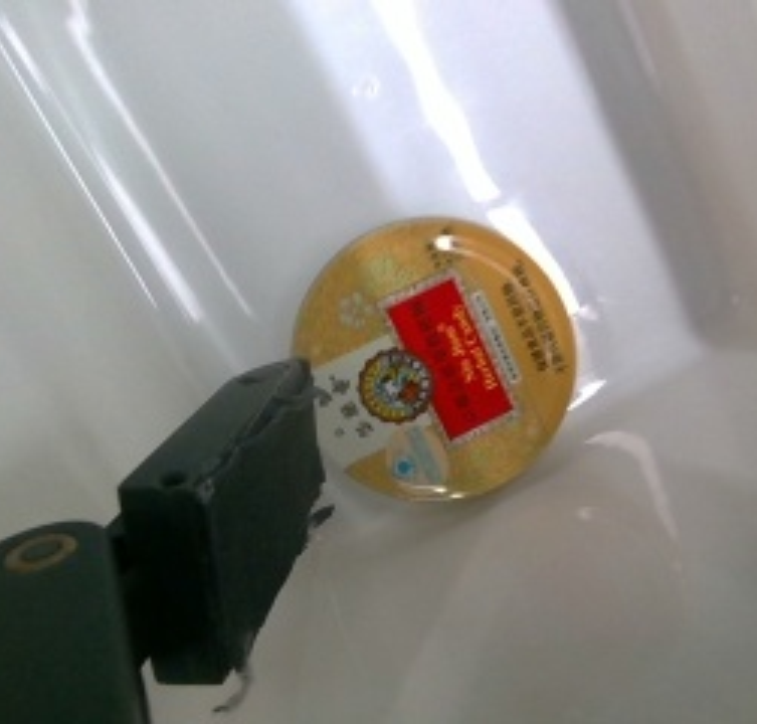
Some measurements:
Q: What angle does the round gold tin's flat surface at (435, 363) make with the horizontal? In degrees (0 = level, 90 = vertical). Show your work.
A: Normal (right, down, forward): x=-0.03, y=0.13, z=-0.99
Up: x=0.02, y=0.13, z=-0.99
Result: 3 degrees.
